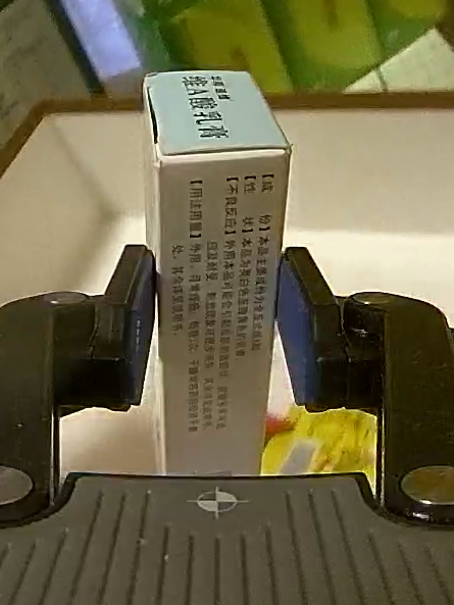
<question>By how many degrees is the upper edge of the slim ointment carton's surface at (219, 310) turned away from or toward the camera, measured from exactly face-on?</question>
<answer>44 degrees toward the camera</answer>
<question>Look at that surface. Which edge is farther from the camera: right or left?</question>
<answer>the right edge</answer>
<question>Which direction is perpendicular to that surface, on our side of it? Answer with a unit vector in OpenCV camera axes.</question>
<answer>x=0.14, y=0.67, z=-0.72</answer>
